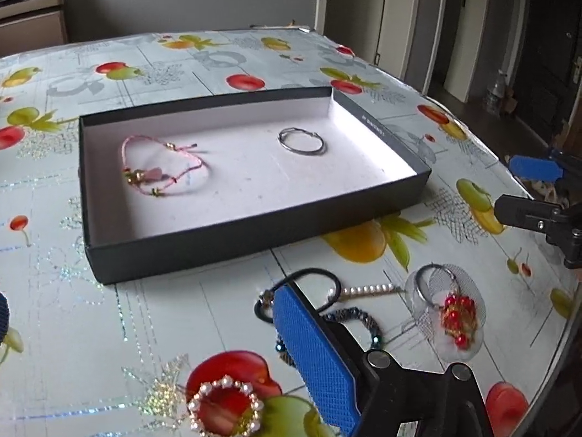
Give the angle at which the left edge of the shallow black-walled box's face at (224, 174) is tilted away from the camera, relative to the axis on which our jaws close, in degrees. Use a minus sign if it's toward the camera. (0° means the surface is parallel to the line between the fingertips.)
5

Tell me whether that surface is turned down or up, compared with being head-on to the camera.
up

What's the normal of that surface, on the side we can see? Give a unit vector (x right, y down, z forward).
x=0.22, y=-0.69, z=-0.69

